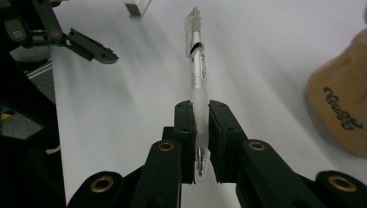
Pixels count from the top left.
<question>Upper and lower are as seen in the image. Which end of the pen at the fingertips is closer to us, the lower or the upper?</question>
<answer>Lower.</answer>
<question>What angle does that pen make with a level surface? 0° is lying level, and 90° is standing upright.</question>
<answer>2°.</answer>
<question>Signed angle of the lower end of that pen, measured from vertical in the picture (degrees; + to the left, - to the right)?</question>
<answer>-4</answer>
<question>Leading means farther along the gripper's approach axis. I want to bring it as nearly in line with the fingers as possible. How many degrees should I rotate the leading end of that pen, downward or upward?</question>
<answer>Turn it down by 44°.</answer>
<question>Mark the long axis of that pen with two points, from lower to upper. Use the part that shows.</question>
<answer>(205, 180) and (192, 7)</answer>
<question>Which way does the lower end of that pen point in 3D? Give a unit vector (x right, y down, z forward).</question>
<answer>[0.02, 0.88, -0.47]</answer>
